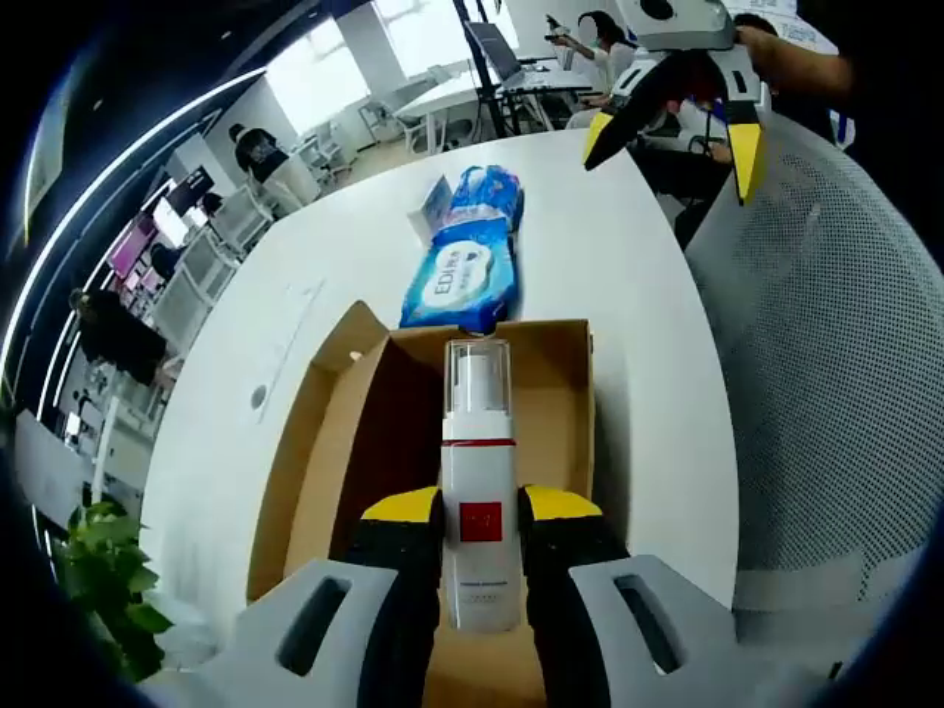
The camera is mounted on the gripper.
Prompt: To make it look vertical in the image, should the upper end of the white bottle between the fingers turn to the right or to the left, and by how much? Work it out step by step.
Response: Ends: upper (475, 340); lower (484, 631)
Result: Turn it 2 degrees right.

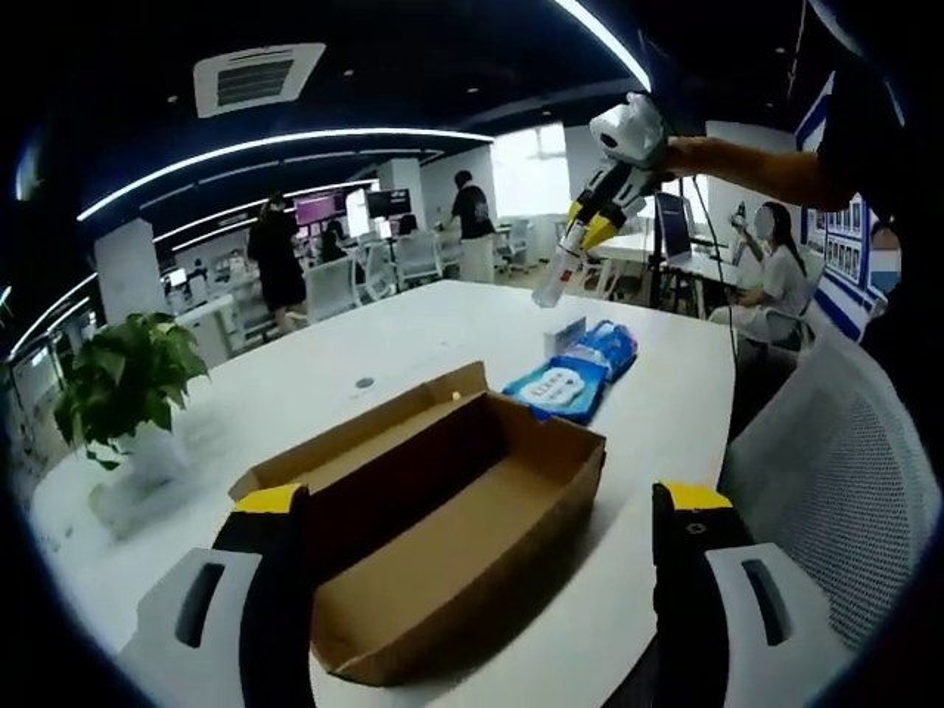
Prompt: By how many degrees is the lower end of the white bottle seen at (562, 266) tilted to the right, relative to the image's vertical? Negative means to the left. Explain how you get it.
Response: Ends: lower (543, 307); upper (581, 224)
Result: -25

